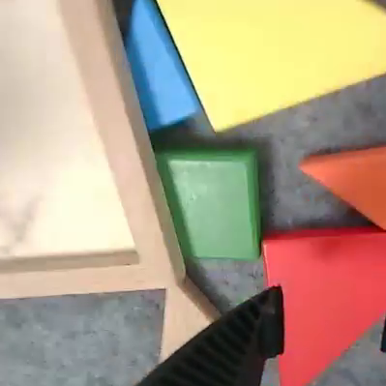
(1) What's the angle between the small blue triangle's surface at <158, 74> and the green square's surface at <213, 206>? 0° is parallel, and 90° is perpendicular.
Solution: 3°.
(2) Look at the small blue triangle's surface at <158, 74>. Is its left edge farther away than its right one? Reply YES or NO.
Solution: YES
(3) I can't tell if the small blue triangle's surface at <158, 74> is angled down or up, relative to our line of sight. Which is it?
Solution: Down.
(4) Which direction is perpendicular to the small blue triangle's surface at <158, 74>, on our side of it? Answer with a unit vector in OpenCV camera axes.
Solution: x=-0.31, y=0.36, z=-0.88
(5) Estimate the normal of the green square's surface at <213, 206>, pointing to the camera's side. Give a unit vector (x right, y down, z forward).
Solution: x=-0.26, y=0.36, z=-0.90
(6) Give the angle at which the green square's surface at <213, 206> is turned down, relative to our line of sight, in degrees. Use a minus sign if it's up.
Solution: 23
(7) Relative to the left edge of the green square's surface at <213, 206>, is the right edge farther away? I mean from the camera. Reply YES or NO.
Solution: NO
